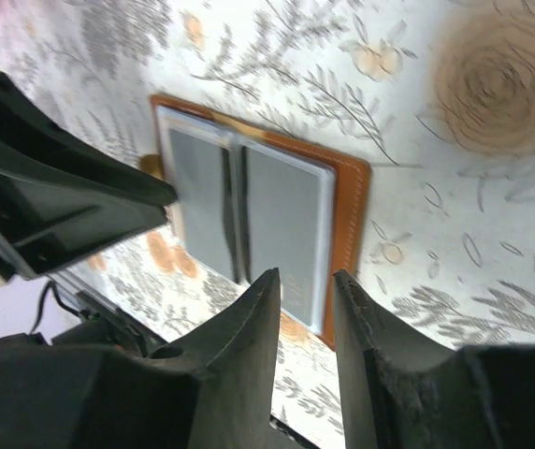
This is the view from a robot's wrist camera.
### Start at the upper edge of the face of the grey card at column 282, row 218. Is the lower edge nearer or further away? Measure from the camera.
Further away

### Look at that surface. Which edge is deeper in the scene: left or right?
Left

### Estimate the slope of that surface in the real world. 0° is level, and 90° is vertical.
4°

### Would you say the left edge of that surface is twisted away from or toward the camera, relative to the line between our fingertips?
Away

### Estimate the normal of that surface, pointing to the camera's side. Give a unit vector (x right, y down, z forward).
(-0.75, 0.29, -0.59)

